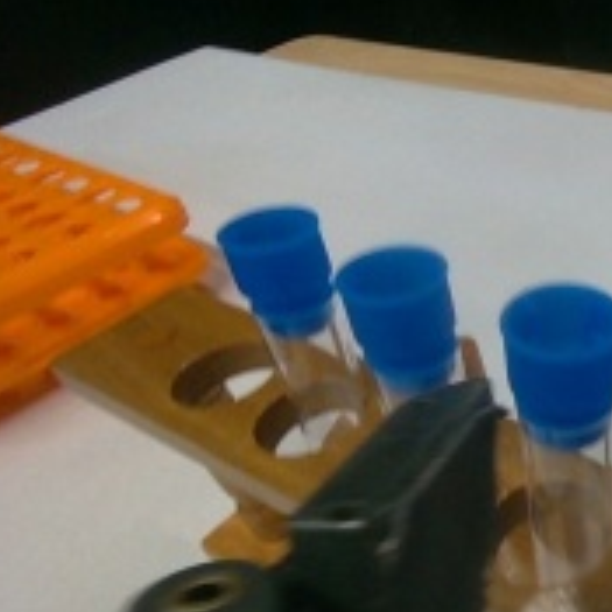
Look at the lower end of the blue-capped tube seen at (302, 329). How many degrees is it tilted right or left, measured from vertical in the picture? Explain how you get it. Ends: lower (350, 439); upper (250, 211)
Result: 24° right
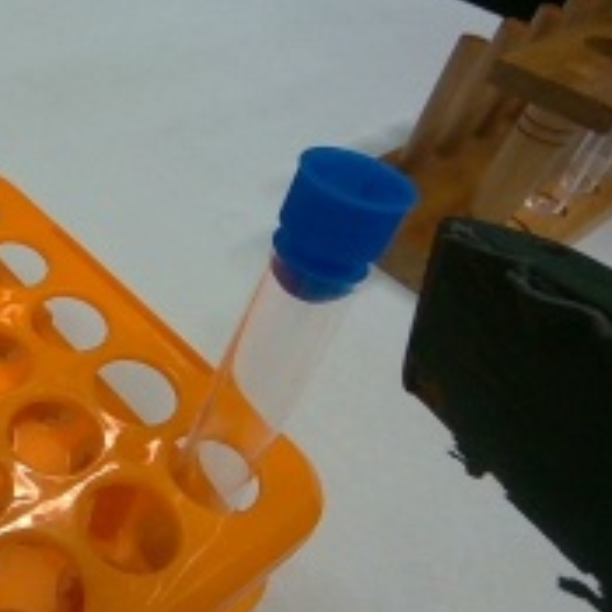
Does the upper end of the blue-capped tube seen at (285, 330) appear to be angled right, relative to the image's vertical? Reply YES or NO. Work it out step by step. Ends: upper (371, 157); lower (200, 500)
Result: YES
